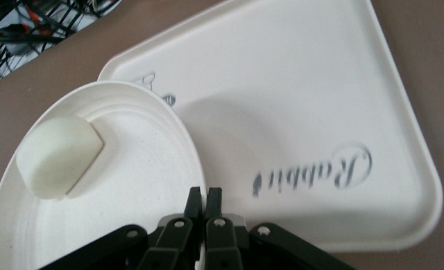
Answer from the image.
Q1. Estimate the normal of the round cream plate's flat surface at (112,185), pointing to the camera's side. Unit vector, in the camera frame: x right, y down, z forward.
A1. x=-0.39, y=-0.16, z=-0.91

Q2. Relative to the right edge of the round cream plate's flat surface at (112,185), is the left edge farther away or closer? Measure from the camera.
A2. farther away

